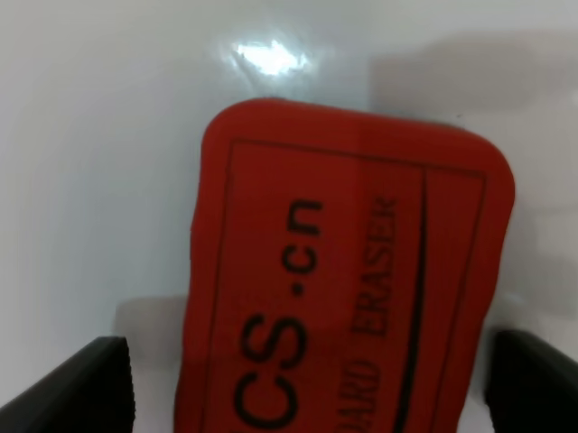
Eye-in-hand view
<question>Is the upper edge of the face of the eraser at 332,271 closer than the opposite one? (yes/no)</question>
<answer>yes</answer>
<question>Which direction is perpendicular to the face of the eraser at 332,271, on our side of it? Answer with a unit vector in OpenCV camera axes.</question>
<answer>x=-0.06, y=0.17, z=-0.98</answer>
